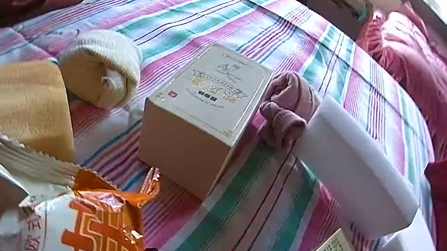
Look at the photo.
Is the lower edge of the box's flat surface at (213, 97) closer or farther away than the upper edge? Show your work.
Normal (right, down, forward): (0.30, -0.70, -0.64)
Result: Closer
